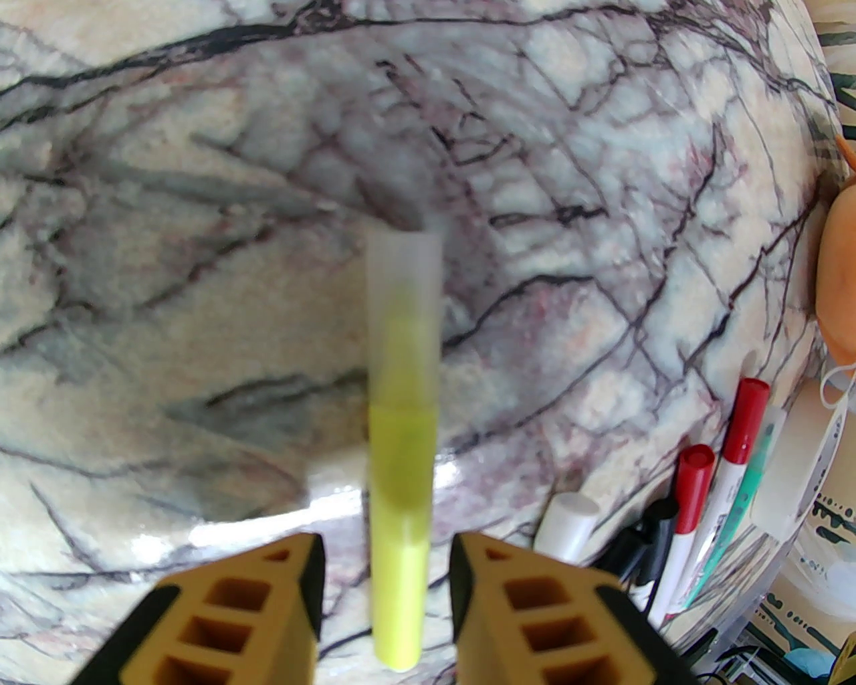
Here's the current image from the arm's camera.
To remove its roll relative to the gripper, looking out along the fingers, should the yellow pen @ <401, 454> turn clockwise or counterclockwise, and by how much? 0°
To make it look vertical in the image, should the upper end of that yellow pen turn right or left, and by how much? turn it 1° left
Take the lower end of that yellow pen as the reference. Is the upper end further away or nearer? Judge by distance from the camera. nearer
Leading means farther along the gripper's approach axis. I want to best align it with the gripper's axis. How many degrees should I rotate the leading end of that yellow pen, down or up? turn it 71° down
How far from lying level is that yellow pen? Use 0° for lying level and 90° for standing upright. 5°
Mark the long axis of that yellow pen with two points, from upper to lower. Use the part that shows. <404, 228> and <395, 671>
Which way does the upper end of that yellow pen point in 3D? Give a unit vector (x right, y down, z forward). x=0.02, y=-0.98, z=-0.17
